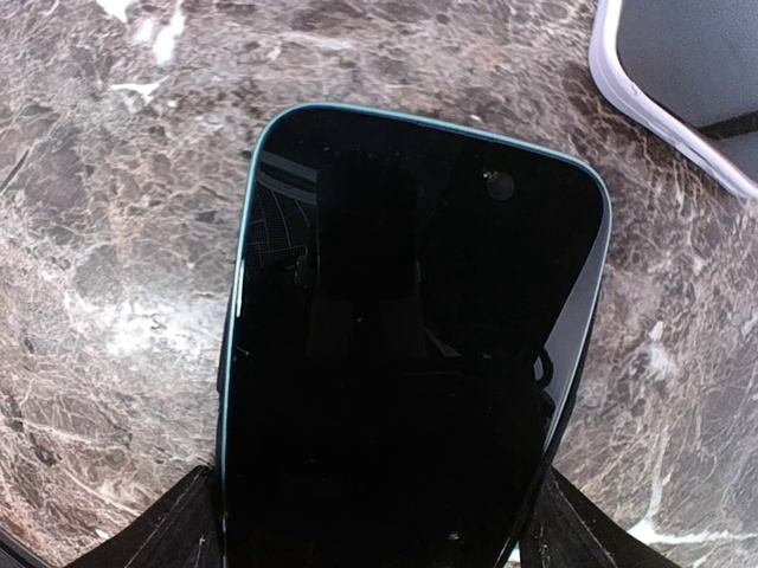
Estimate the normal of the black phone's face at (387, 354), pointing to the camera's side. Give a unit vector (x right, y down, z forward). x=0.06, y=0.07, z=-1.00
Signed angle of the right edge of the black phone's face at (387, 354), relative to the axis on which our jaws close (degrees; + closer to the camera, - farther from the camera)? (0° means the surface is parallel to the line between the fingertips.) -2
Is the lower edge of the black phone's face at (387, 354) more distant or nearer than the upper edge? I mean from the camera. More distant.
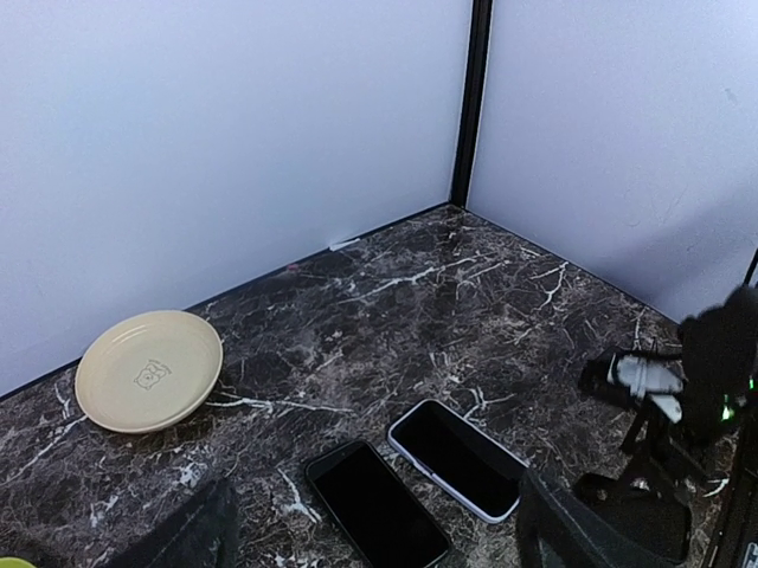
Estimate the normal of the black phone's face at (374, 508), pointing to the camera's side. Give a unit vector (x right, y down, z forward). x=0.07, y=-0.78, z=-0.62
